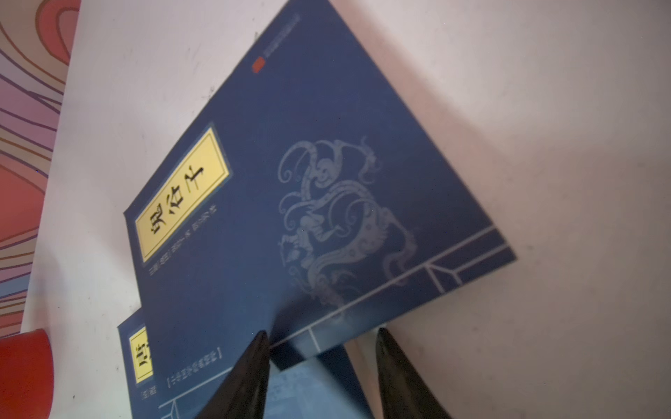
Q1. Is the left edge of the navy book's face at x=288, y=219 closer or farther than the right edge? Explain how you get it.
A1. Normal (right, down, forward): x=-0.42, y=-0.06, z=-0.90
Result: farther

